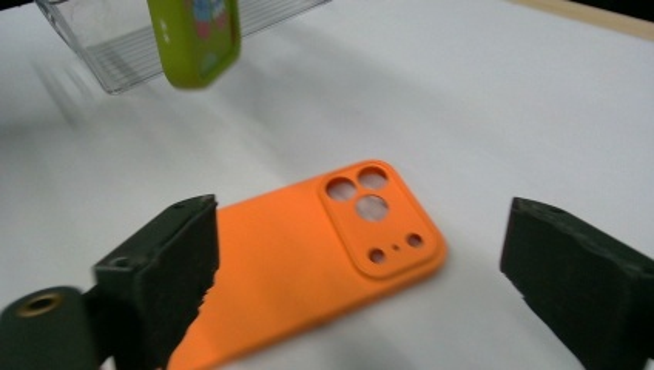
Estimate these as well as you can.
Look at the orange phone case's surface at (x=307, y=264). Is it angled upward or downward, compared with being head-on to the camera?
Upward
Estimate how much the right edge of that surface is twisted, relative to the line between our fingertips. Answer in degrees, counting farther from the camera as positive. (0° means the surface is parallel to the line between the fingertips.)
-4
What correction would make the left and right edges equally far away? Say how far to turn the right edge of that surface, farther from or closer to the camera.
Turn it farther from the camera by 7°
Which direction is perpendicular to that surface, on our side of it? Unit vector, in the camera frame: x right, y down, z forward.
[-0.07, -0.63, -0.77]
